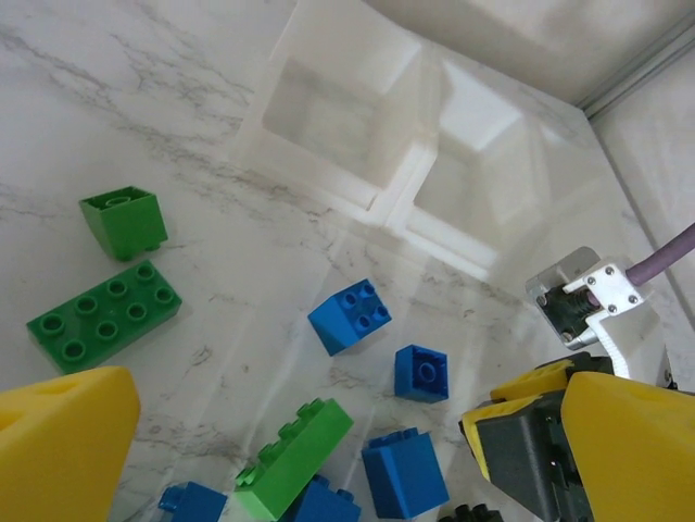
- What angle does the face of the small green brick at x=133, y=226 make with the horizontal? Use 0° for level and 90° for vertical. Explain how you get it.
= Normal (right, down, forward): x=0.74, y=0.30, z=-0.60
Up: x=0.48, y=-0.44, z=-0.76
Result: 47°
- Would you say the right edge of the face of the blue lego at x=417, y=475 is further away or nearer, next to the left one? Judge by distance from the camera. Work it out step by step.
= Normal (right, down, forward): x=0.46, y=-0.45, z=-0.77
Result: further away
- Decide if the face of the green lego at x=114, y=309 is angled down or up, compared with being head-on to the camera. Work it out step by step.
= Normal (right, down, forward): x=0.49, y=-0.44, z=-0.75
Result: up
